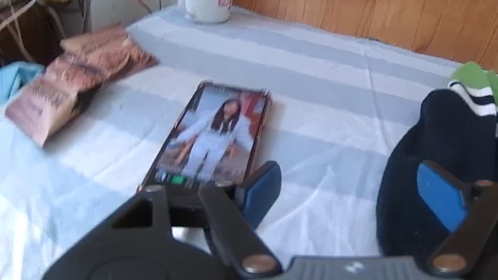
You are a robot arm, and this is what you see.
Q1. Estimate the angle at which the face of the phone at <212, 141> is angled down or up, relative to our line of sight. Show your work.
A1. Normal (right, down, forward): [0.06, -0.76, -0.65]
Result: Up by 49 degrees

